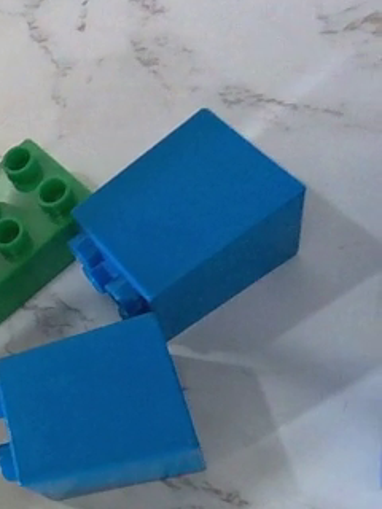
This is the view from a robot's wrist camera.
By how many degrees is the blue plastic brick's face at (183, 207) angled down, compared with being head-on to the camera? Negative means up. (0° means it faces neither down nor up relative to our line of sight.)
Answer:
-30
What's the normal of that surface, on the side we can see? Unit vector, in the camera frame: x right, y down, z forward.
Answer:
(-0.08, -0.44, -0.89)
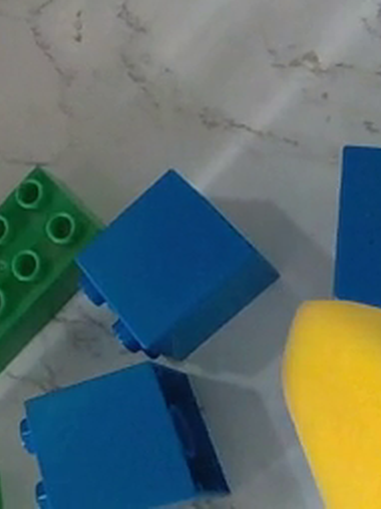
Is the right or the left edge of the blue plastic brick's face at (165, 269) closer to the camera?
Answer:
the right edge
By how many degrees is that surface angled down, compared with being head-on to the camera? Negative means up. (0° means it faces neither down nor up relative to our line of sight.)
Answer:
-11
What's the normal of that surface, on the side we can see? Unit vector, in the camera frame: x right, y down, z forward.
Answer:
(-0.25, -0.20, -0.95)
